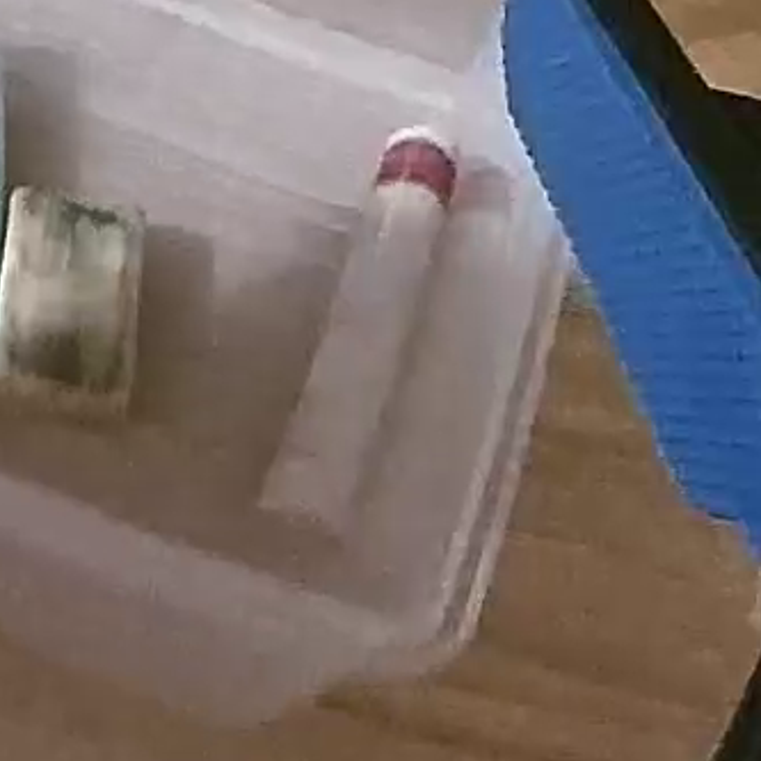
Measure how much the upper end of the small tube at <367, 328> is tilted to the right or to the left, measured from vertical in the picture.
Right by 18°
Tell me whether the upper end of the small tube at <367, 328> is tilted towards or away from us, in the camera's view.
Away
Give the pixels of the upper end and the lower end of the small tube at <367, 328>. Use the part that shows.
<426, 130> and <301, 522>
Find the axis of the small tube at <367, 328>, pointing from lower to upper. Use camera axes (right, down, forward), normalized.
[0.23, -0.85, 0.46]
